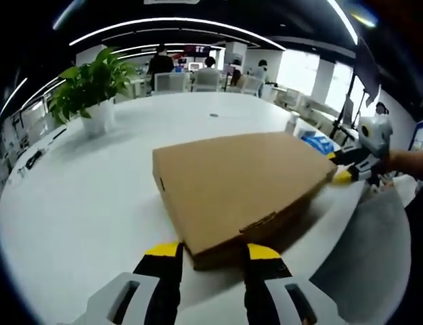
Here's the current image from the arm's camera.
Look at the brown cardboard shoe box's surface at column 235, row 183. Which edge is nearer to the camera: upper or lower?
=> lower
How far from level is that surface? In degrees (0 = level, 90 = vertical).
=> 2°
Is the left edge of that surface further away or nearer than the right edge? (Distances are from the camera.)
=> nearer
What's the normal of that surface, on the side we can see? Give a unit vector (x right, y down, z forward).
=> (0.07, -0.80, -0.59)
